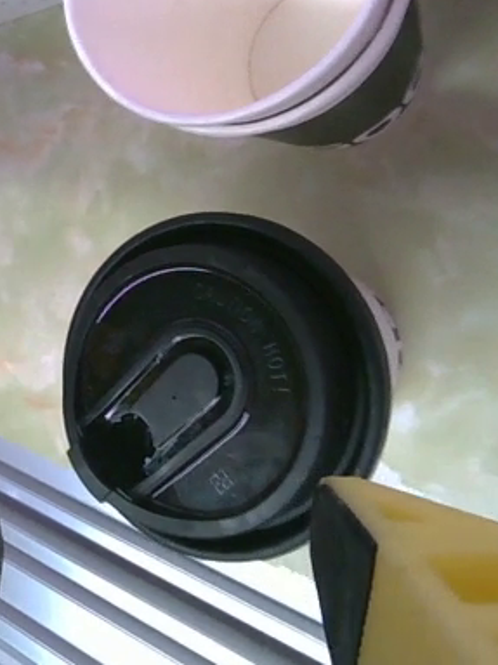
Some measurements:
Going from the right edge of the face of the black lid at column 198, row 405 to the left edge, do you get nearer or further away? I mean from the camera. Further away
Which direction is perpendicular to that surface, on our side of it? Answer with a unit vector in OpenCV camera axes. [-0.33, 0.02, -0.94]
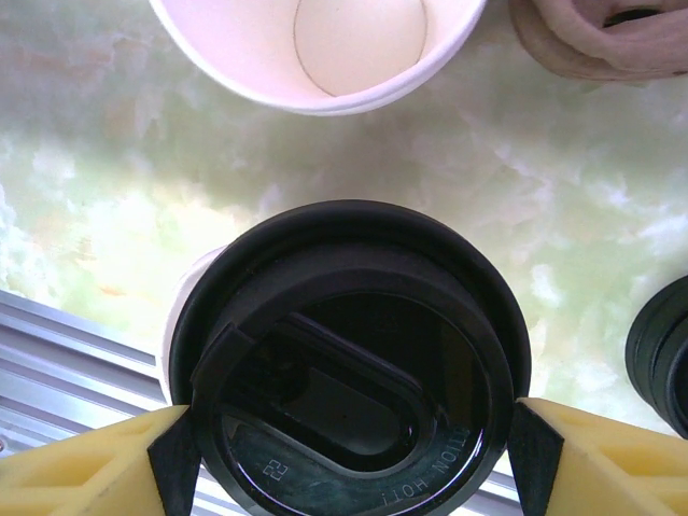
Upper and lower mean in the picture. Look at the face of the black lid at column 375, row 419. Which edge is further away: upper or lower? Lower
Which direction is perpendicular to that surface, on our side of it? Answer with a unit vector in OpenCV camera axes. [0.04, 0.25, -0.97]
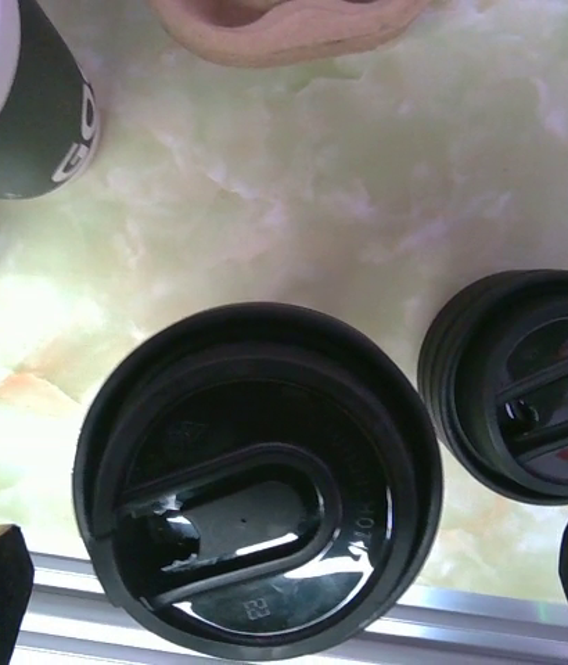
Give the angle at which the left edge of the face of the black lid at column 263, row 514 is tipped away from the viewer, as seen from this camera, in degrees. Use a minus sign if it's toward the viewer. -1
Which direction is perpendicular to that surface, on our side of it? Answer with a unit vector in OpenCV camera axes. [0.04, 0.11, -0.99]
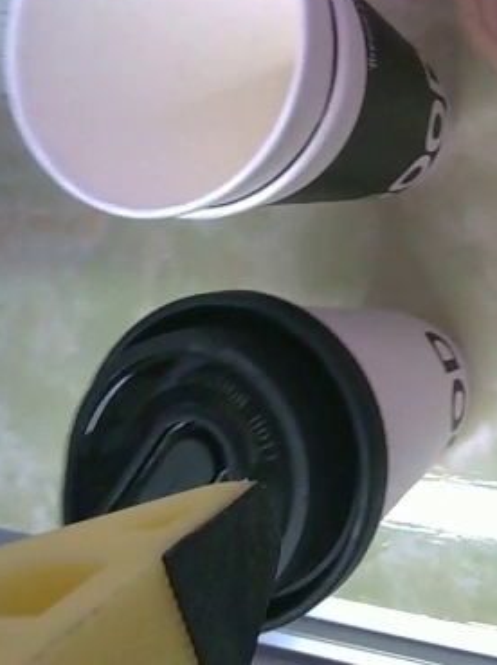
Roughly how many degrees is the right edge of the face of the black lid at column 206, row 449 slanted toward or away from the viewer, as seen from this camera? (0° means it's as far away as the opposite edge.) 39° toward
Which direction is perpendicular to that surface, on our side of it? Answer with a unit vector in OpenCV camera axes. [-0.58, 0.04, -0.81]
